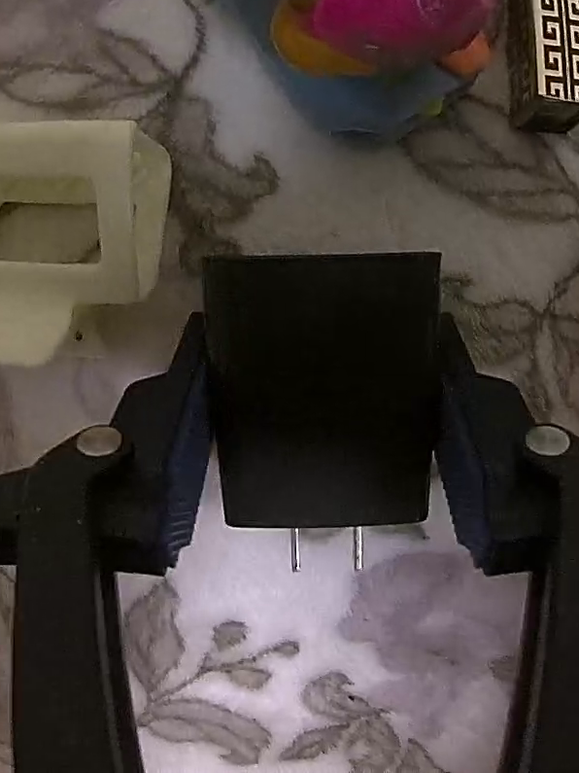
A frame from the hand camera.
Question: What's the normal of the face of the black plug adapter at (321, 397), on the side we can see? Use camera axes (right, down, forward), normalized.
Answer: [-0.08, 0.31, -0.95]

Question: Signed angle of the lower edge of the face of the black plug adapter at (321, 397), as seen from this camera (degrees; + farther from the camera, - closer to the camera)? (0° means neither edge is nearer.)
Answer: 19

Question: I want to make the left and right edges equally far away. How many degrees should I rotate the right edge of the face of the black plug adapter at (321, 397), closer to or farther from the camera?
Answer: turn it farther from the camera by 2 degrees

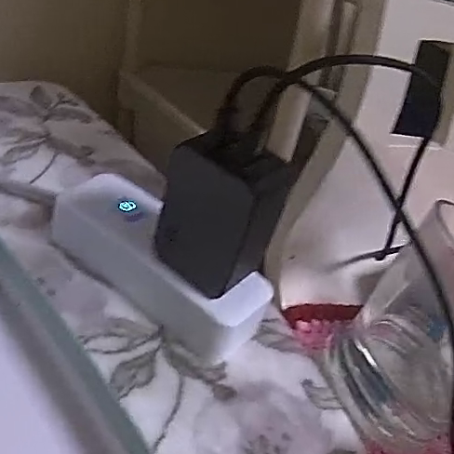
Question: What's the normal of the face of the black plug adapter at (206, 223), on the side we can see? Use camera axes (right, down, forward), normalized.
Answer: [-0.51, 0.38, -0.78]

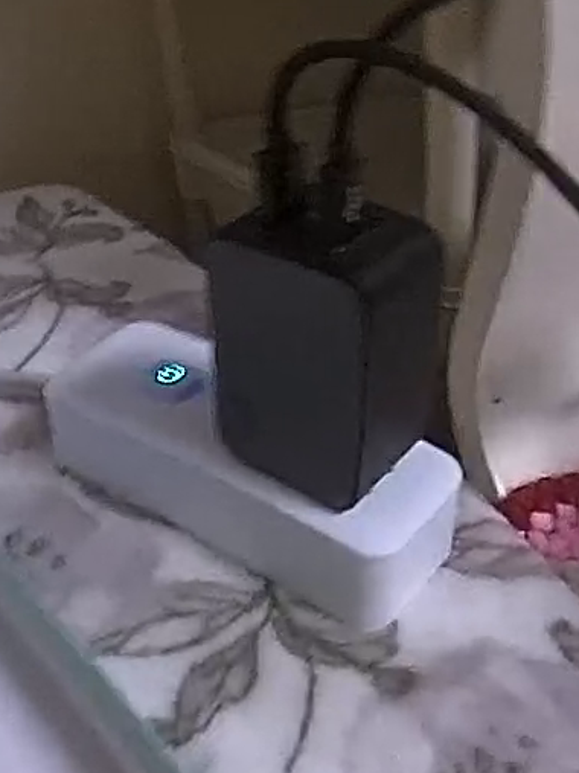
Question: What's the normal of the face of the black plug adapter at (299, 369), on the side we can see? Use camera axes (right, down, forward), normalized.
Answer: [-0.53, 0.51, -0.68]

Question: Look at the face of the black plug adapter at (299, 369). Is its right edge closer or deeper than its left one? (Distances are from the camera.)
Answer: closer

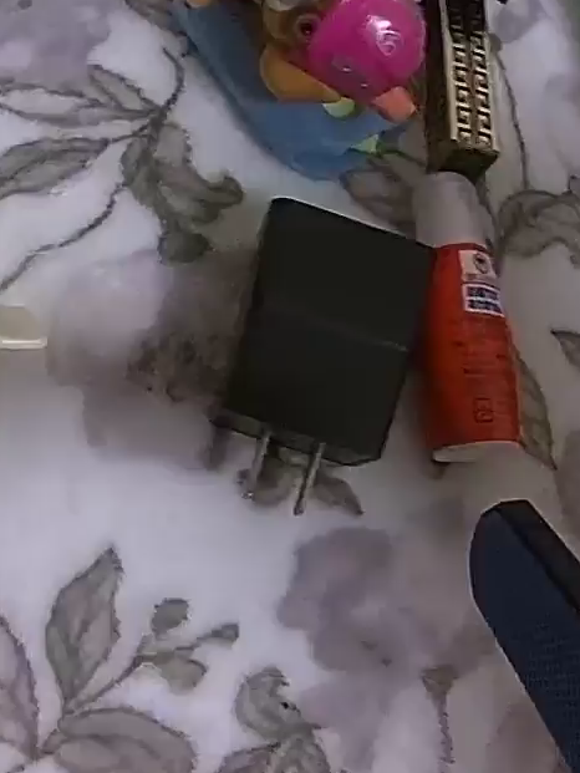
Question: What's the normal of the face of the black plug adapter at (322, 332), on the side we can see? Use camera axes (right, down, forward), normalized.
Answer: [0.17, -0.14, -0.98]

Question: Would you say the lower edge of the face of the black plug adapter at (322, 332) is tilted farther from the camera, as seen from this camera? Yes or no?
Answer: no

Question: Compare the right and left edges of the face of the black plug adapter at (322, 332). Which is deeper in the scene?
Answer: the right edge

